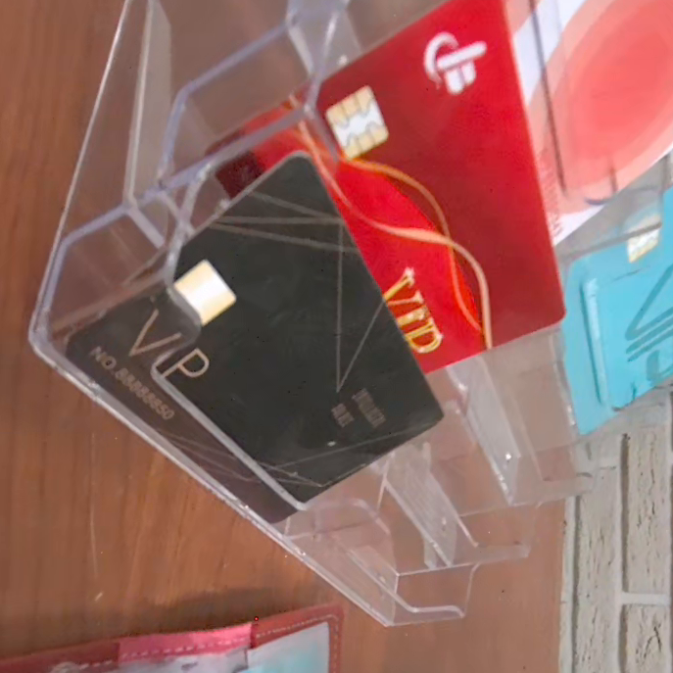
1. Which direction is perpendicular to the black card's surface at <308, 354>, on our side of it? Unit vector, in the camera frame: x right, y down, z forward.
x=0.36, y=0.65, z=-0.67
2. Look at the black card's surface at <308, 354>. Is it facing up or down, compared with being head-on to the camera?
Down.
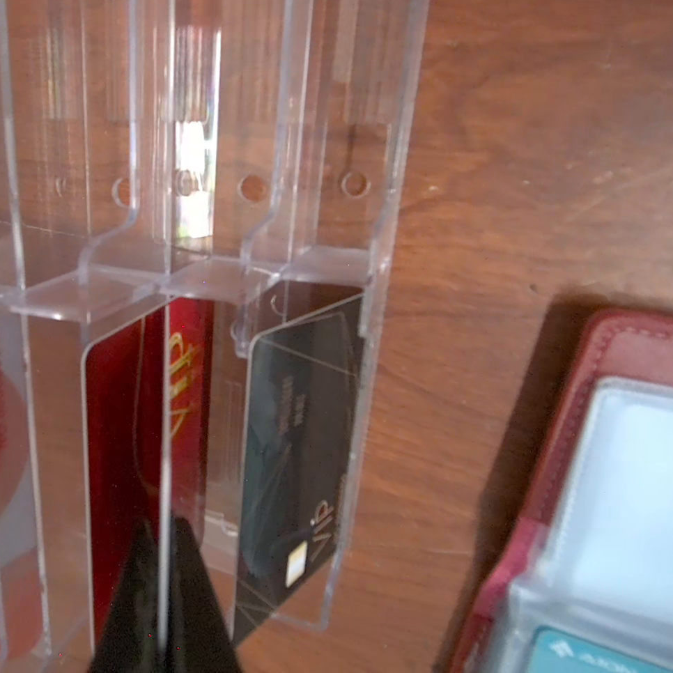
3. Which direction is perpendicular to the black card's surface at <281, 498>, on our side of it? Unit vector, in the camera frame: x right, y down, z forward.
x=0.81, y=0.34, z=-0.48
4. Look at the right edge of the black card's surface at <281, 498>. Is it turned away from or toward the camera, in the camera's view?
Away.
